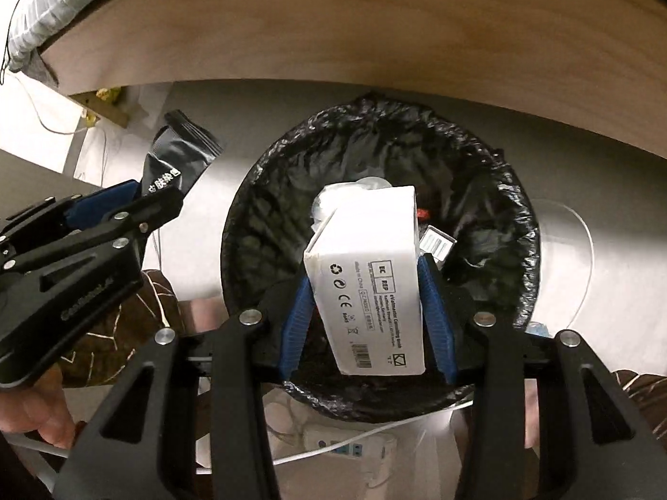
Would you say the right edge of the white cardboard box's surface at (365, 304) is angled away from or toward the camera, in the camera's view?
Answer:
Toward the camera
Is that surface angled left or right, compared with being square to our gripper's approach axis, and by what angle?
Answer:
Left by 6°
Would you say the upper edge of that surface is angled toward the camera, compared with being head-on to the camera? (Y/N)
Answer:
Y
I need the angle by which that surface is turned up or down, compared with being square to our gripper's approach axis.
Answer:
Up by 5°
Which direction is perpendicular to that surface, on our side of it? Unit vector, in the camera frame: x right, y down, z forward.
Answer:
x=-0.22, y=0.36, z=-0.91
